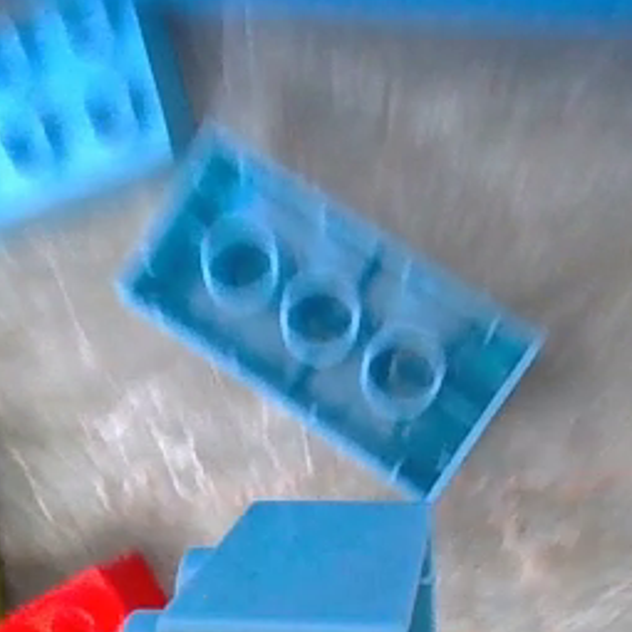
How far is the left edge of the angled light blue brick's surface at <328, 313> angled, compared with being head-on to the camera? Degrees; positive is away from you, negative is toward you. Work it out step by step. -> Normal (right, down, forward): [-0.21, -0.03, -0.98]
Result: 12
